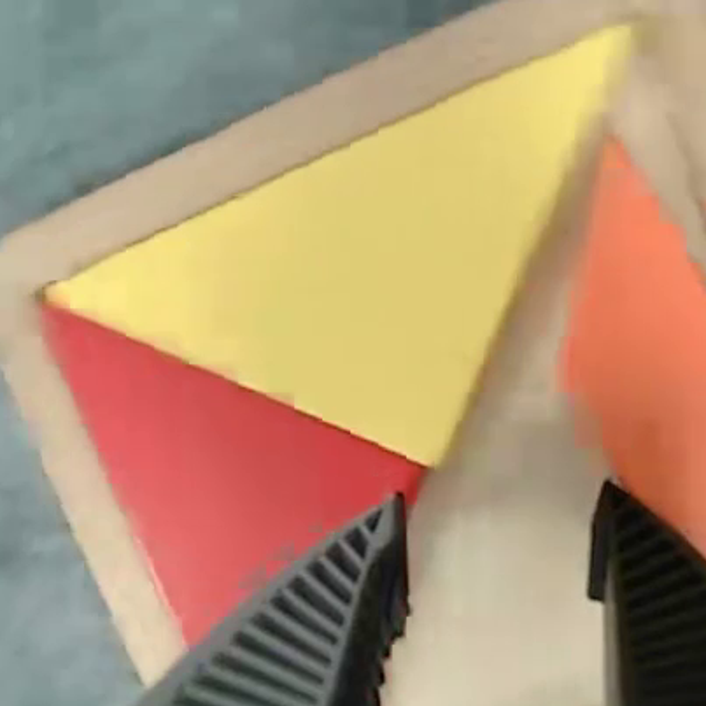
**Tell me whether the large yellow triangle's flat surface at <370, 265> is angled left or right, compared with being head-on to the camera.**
left

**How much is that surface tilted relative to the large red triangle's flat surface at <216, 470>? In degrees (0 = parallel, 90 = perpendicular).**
2°

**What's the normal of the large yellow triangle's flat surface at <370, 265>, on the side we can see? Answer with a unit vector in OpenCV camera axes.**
x=-0.26, y=0.09, z=-0.96

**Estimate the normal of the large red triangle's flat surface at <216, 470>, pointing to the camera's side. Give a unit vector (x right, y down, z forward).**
x=-0.28, y=0.08, z=-0.96

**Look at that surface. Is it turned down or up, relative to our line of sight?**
down

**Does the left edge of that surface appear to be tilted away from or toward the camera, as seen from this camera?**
away

